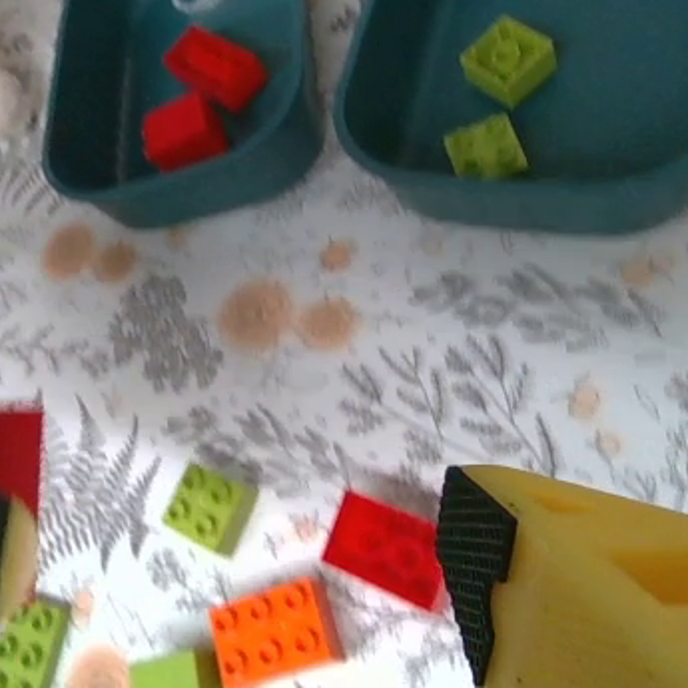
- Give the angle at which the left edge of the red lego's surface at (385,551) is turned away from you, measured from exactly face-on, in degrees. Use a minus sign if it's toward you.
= 18
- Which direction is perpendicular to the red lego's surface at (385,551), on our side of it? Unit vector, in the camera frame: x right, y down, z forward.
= [-0.35, -0.33, -0.87]
